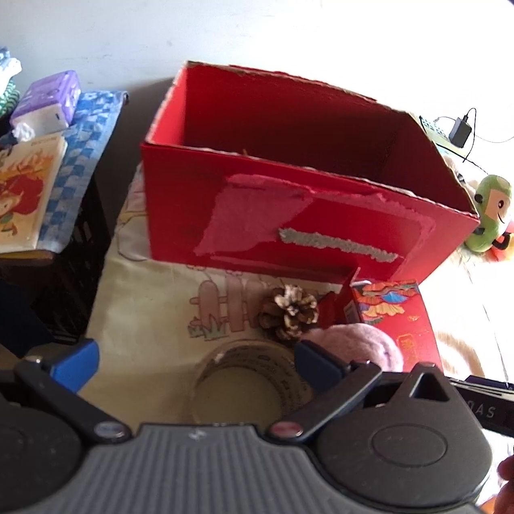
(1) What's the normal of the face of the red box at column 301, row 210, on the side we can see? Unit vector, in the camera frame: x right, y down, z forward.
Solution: [0.00, 0.81, -0.59]
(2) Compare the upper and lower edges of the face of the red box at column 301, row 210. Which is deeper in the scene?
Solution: lower
